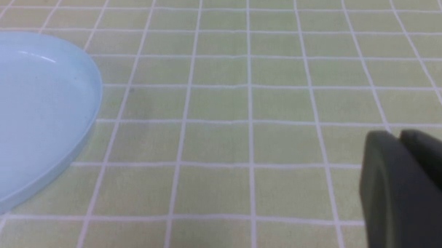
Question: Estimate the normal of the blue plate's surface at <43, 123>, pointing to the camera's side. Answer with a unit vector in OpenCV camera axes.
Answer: x=-0.04, y=-0.66, z=-0.75

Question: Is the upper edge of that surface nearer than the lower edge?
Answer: no

